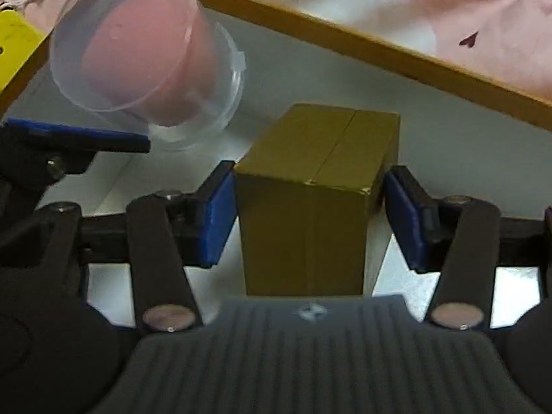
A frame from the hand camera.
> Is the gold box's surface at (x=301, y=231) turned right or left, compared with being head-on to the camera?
Left
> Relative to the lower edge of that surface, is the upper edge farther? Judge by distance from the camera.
No
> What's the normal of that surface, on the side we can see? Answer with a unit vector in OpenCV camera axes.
[-0.35, 0.56, -0.75]
